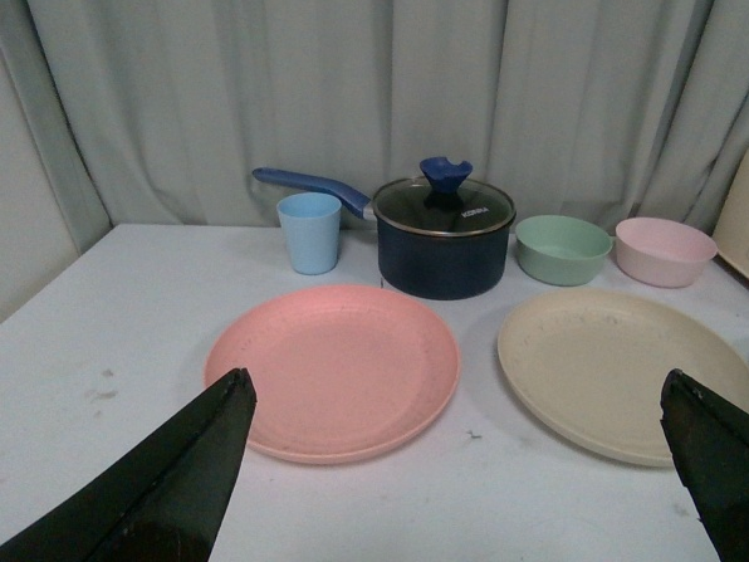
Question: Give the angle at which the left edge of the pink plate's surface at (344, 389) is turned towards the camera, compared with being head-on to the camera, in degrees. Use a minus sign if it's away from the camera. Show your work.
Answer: Normal (right, down, forward): (-0.03, -0.85, -0.52)
Result: -5

